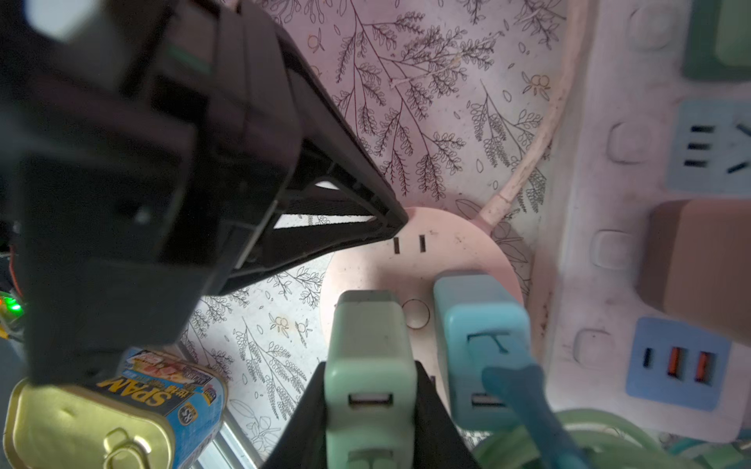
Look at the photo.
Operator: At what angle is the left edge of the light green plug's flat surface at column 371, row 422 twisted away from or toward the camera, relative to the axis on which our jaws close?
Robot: 0°
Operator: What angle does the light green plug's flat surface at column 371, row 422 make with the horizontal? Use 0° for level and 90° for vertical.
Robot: 12°
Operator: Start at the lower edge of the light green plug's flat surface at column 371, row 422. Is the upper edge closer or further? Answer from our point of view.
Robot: closer
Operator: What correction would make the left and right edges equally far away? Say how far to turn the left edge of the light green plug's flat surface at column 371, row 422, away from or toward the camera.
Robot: 0°
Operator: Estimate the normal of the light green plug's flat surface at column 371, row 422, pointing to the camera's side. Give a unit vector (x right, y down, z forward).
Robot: (0.02, 0.18, -0.98)
